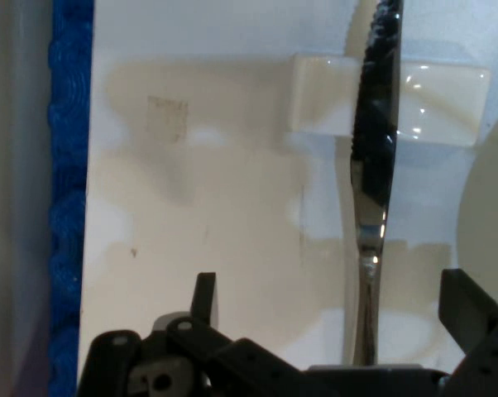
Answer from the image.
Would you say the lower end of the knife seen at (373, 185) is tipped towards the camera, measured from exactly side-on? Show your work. Ends: lower (365, 365); upper (383, 0)
Axis, upper to lower (right, down, forward): x=0.06, y=0.91, z=0.42
Result: No
